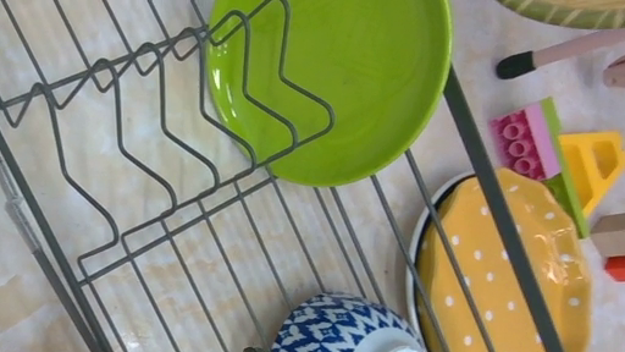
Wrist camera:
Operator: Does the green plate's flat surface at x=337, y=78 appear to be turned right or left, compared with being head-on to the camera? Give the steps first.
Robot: Normal (right, down, forward): [-0.46, 0.17, -0.87]
Result: Left.
